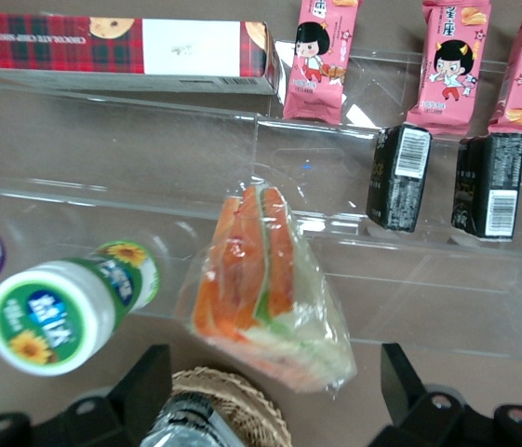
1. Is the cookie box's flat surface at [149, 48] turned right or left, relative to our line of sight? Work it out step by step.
Normal (right, down, forward): (-0.14, 0.16, -0.98)
Result: left
